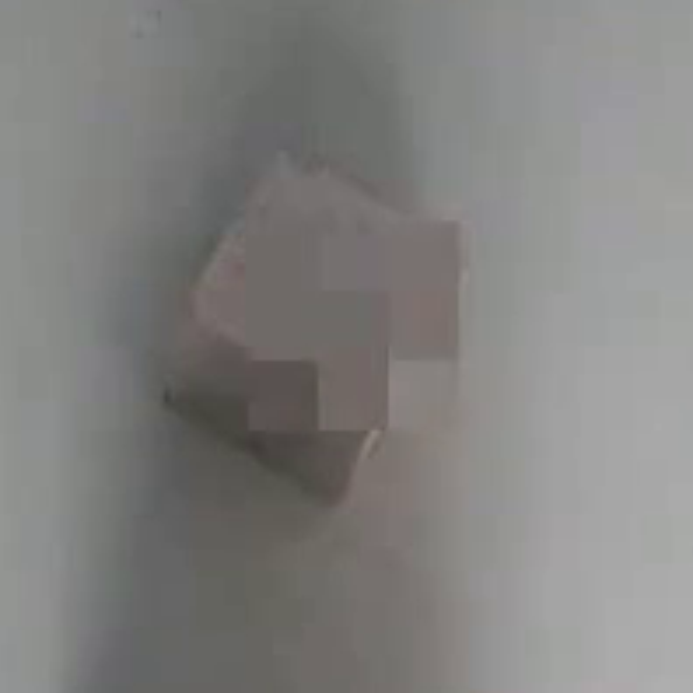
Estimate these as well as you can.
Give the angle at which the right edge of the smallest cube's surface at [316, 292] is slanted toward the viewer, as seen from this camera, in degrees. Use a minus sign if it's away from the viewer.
-8

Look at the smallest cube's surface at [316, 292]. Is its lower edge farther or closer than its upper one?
Closer

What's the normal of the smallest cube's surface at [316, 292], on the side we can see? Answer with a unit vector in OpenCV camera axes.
x=0.14, y=-0.36, z=-0.92

